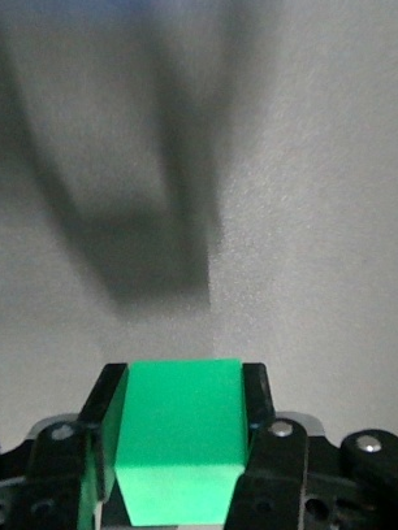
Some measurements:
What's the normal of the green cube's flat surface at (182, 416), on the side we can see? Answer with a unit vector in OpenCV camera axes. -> [-0.04, -0.75, -0.66]
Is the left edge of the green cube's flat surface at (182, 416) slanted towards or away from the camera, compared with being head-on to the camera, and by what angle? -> 5° away
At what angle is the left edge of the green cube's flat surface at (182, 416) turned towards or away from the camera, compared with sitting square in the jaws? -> 0°
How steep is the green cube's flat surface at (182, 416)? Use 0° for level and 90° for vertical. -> 89°
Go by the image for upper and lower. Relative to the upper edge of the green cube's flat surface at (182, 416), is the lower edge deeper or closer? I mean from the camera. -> closer
